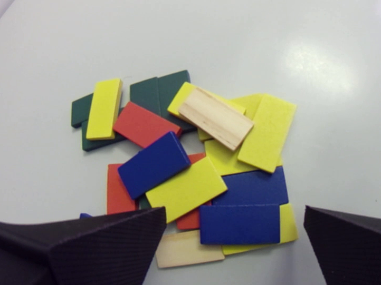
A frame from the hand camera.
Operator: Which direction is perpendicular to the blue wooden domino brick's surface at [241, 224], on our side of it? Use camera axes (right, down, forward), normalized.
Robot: [-0.20, -0.26, -0.94]
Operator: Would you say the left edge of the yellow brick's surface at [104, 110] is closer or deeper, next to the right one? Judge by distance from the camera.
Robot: Deeper
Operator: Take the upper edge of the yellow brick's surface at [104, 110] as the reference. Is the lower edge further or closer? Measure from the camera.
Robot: Closer
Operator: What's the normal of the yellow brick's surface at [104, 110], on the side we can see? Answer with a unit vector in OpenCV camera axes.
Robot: [-0.22, -0.24, -0.95]
